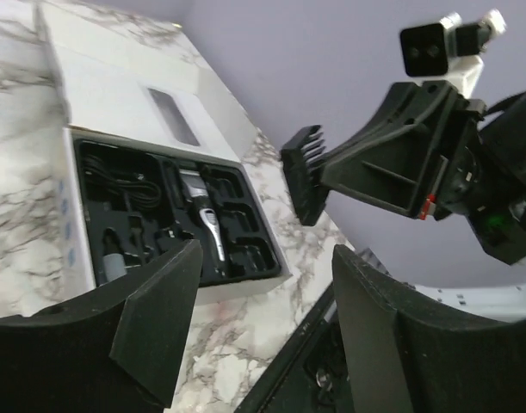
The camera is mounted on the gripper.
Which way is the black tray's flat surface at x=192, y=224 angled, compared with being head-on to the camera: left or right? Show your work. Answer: Normal (right, down, forward): [0.63, -0.56, -0.54]
Result: right
